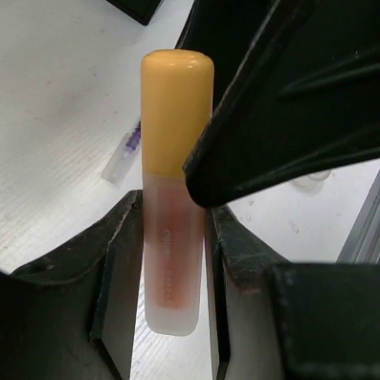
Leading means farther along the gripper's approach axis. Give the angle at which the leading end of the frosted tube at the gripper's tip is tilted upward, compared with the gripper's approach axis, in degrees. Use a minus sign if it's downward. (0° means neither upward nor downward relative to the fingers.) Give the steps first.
Ends: upper (169,49); lower (170,335)
Axis, lower to upper (right, down, forward): [0.02, -0.89, -0.45]
Fingers: [0.01, -0.82, 0.57]
Result: 62

